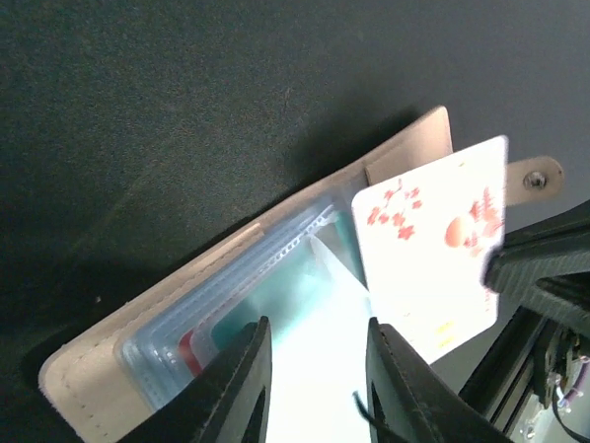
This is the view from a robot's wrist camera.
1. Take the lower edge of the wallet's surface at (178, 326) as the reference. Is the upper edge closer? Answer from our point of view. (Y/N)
Y
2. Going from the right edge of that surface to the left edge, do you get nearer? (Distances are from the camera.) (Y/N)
Y
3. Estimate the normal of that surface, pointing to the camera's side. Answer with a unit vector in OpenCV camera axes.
(0.56, 0.18, -0.81)
